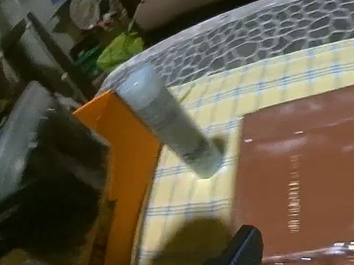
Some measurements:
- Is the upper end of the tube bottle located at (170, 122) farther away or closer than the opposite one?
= Closer
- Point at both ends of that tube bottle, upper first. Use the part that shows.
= (127, 70) and (217, 172)
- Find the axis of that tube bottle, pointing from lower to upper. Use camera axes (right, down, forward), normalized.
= x=-0.62, y=-0.62, z=-0.47
